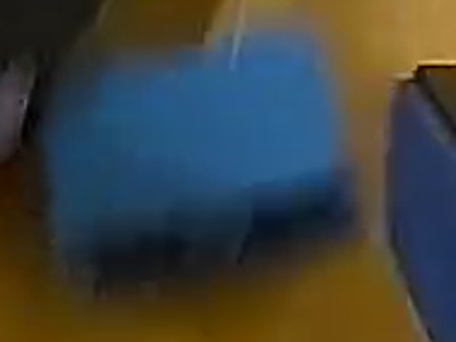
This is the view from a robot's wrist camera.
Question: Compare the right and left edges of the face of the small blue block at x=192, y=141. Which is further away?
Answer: left

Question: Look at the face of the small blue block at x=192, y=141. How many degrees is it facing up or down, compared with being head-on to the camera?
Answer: 26 degrees up

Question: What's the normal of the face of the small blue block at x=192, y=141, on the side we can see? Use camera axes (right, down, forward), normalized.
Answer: [-0.14, -0.41, -0.90]

